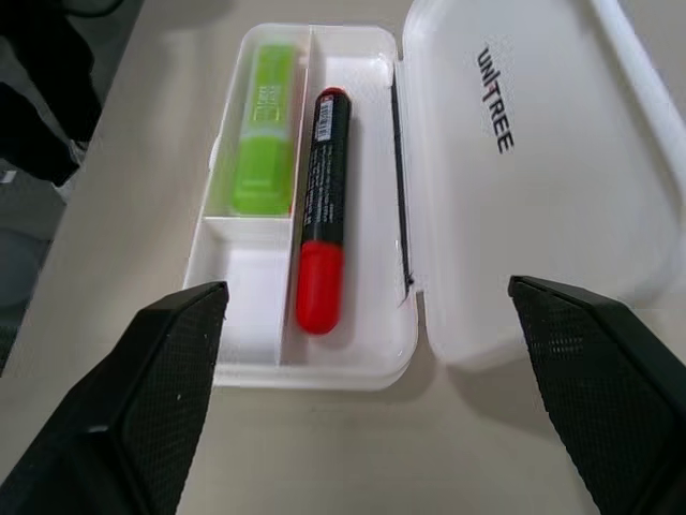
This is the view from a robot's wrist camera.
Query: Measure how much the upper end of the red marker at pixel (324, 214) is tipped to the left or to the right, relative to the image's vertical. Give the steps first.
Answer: Ends: upper (332, 87); lower (317, 334)
Result: 3° right
